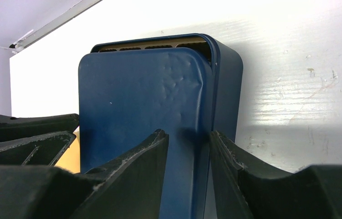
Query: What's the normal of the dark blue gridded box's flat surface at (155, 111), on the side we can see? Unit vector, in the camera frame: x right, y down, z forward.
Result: x=-0.65, y=0.05, z=-0.76
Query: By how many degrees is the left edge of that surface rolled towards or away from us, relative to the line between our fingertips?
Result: 35 degrees away from us.
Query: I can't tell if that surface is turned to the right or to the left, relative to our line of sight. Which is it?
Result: To the left.
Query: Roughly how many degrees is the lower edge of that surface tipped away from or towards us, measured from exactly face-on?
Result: 4 degrees away from us.
